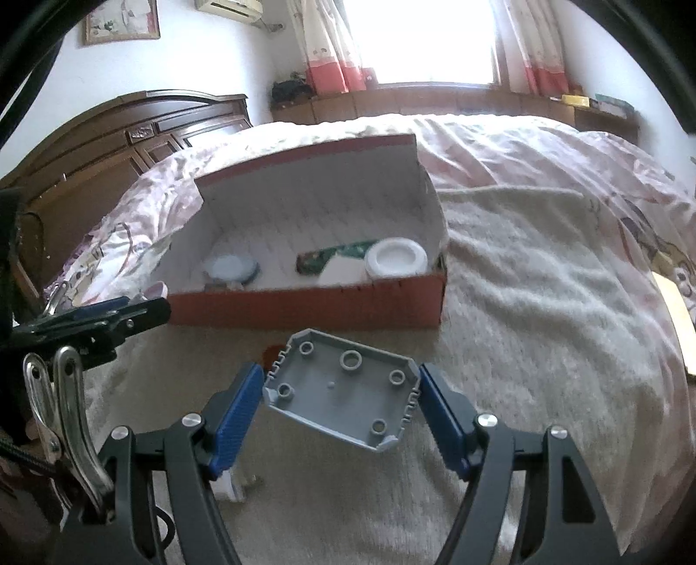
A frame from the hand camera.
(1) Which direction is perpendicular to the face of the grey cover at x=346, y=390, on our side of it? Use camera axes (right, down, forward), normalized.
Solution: [-0.16, -0.63, -0.76]
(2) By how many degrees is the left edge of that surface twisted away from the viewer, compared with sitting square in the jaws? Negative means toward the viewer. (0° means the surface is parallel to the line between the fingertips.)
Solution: 12
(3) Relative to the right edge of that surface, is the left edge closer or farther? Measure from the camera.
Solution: Farther.
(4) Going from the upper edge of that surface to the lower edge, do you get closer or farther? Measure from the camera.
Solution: Closer.
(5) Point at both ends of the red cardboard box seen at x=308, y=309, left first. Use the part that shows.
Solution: x=169, y=313 and x=447, y=303
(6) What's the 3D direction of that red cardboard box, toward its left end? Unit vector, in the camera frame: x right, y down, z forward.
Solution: [-0.97, 0.06, 0.22]
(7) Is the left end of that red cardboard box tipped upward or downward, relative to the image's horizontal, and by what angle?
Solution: 2° downward.
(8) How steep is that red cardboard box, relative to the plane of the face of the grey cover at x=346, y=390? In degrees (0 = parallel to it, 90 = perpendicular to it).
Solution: 3°.
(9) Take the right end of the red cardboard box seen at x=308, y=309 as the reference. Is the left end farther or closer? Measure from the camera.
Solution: Farther.
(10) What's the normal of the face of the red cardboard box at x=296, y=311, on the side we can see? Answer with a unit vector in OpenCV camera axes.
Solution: [-0.11, 0.75, -0.66]
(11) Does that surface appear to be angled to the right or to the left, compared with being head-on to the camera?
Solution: To the left.
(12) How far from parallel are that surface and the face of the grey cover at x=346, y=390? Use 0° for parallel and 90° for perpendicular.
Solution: 87°.
